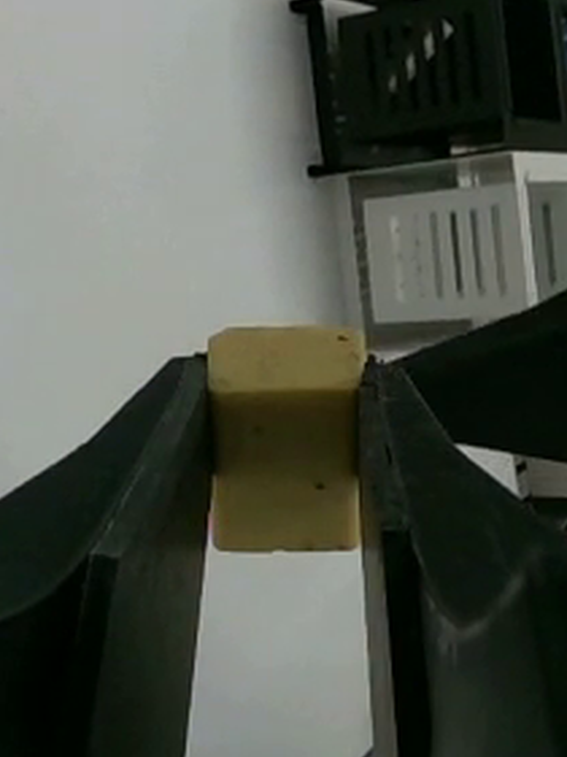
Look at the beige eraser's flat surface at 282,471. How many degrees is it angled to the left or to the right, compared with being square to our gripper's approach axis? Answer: 8° right
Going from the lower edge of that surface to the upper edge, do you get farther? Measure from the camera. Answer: no
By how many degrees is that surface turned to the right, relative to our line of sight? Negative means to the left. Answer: 7
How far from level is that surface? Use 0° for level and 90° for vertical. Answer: 57°
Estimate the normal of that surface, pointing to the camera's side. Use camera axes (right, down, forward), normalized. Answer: x=0.10, y=0.58, z=-0.81
